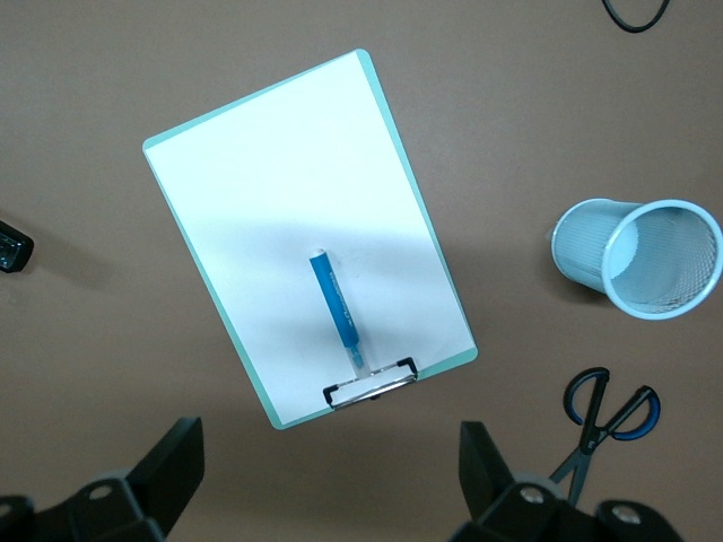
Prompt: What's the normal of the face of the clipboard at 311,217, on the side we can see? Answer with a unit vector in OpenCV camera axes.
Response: [-0.02, 0.18, -0.98]

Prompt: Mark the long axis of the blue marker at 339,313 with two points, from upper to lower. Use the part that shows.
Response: 316,251 and 363,376

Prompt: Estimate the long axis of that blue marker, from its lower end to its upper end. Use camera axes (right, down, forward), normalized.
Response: [-0.33, -0.92, -0.24]

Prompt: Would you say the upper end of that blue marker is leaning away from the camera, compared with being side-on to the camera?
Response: No

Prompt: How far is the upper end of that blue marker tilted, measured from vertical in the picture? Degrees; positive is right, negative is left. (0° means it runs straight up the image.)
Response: -21

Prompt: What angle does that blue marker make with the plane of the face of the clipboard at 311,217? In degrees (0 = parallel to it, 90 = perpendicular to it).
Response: 4 degrees

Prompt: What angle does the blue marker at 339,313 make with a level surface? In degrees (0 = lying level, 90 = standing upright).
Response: 4 degrees

